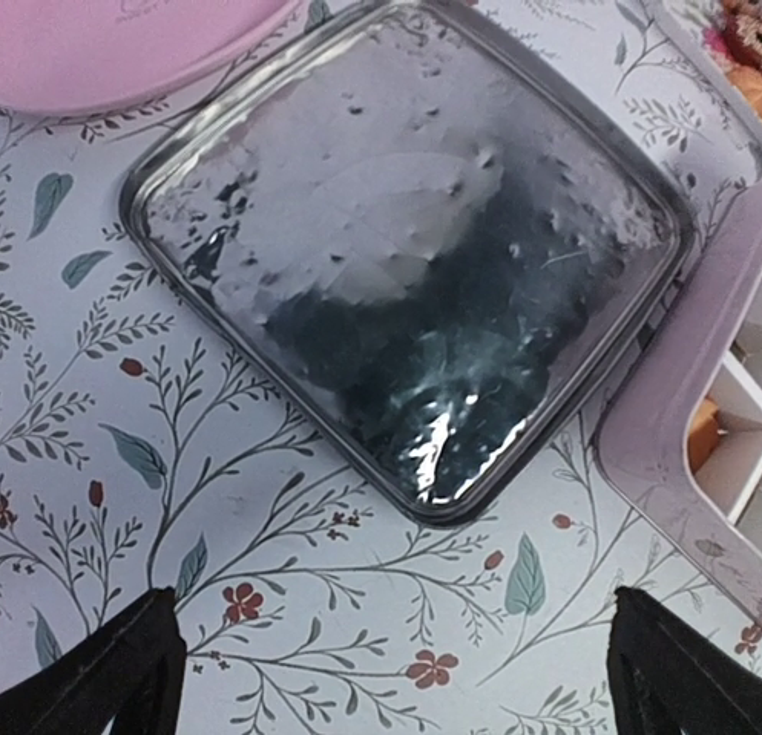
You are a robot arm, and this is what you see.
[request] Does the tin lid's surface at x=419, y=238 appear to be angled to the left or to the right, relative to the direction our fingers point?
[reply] right
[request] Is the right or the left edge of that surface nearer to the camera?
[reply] left
